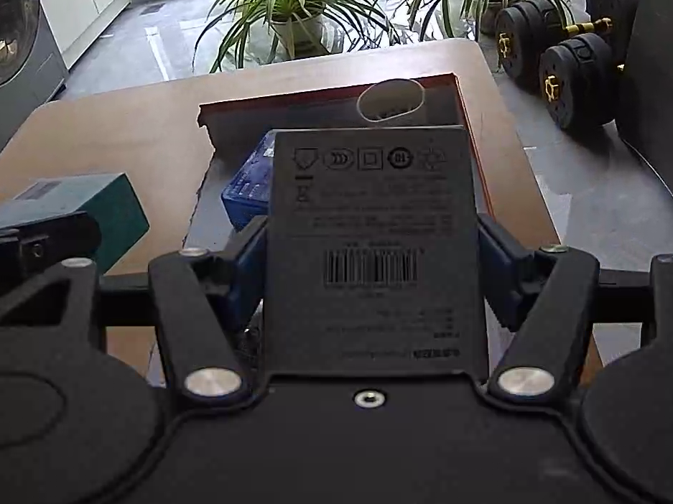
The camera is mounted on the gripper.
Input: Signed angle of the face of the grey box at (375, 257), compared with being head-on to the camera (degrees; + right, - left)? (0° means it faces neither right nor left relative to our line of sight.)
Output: -5
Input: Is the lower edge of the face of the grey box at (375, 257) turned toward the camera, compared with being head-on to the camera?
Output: yes
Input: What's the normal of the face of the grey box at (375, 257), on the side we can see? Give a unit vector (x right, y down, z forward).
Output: [-0.14, -0.39, -0.91]
